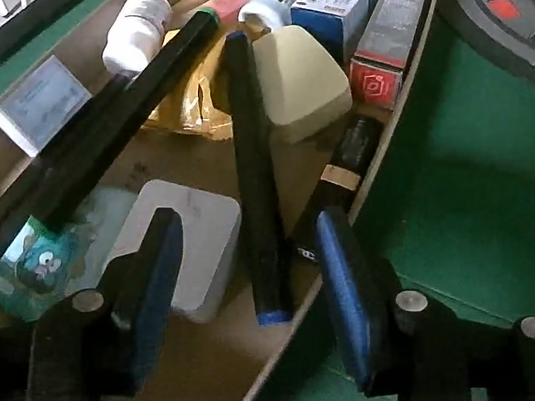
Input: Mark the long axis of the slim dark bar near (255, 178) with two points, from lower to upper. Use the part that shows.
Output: (276, 324) and (234, 32)
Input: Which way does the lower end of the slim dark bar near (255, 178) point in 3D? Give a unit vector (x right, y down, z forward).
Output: x=0.14, y=0.89, z=-0.43
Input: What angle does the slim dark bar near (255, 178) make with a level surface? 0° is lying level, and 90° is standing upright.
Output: 6°
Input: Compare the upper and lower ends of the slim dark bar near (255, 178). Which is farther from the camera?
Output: Upper
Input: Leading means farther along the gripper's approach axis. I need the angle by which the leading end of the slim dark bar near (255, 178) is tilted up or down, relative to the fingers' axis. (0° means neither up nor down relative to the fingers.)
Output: Up by 38°
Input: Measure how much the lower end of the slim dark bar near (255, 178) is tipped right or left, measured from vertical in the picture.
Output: Right by 8°
